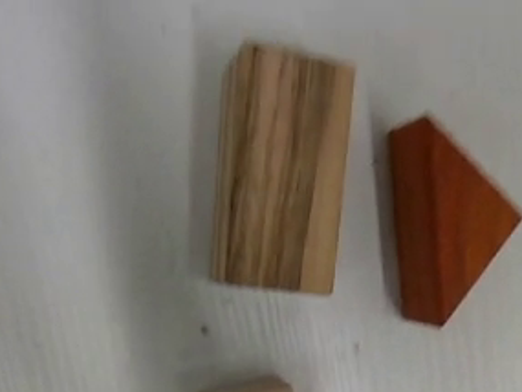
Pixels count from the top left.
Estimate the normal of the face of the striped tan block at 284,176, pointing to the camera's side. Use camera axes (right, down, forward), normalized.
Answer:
(0.20, -0.07, -0.98)
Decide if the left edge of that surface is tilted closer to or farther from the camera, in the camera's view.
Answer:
Closer.
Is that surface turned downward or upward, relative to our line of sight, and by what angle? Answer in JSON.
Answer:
{"direction": "up", "degrees": 6}
